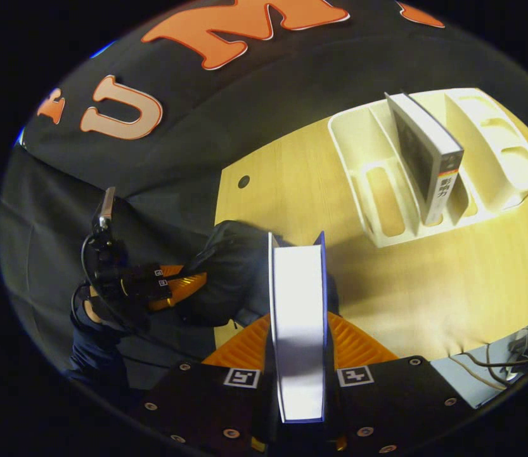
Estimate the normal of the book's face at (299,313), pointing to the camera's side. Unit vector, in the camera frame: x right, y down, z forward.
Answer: (-0.19, -0.32, -0.93)
